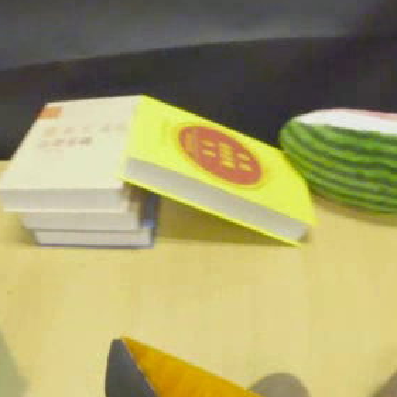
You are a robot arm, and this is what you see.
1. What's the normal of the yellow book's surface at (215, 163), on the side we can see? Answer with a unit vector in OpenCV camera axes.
(0.46, -0.70, -0.55)
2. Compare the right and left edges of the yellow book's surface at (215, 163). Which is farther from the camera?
Right
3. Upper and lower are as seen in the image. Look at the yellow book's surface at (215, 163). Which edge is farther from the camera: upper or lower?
Upper
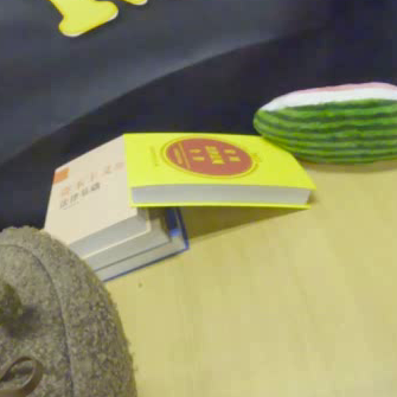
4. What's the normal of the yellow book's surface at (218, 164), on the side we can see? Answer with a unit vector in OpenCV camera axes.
(0.11, -0.81, -0.57)
